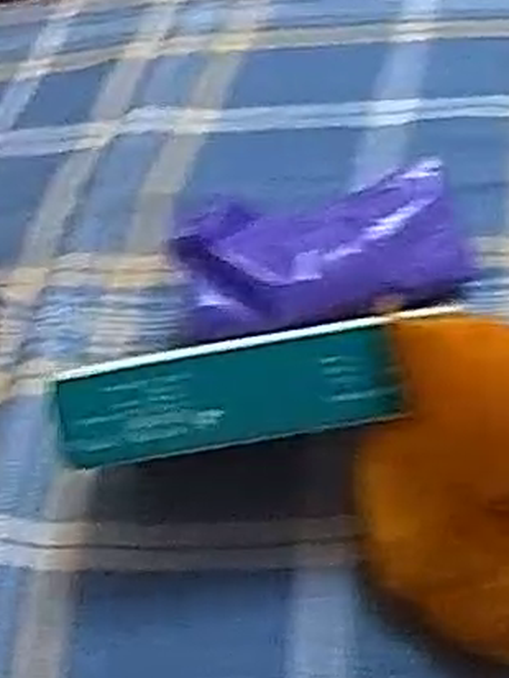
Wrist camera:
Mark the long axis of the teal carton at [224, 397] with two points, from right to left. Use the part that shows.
[396, 366] and [55, 428]
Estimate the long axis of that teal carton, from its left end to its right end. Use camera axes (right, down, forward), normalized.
x=0.97, y=-0.16, z=-0.16
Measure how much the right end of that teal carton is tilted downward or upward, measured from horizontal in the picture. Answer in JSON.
{"direction": "up", "degrees": 10}
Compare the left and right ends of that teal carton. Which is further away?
Left.
